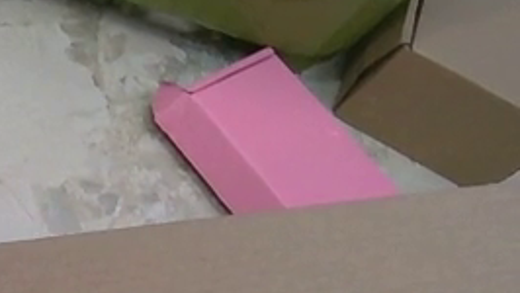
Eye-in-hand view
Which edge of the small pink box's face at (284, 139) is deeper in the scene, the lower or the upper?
upper
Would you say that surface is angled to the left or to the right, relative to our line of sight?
right
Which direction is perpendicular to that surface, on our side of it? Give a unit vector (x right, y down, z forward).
x=0.54, y=-0.57, z=-0.62
